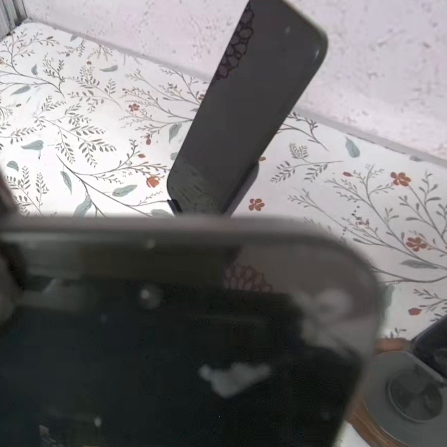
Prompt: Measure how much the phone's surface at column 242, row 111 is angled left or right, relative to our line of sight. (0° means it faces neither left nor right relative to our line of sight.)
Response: left by 47°

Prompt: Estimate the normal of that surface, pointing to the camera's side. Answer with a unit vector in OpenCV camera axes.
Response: (-0.75, 0.02, -0.66)

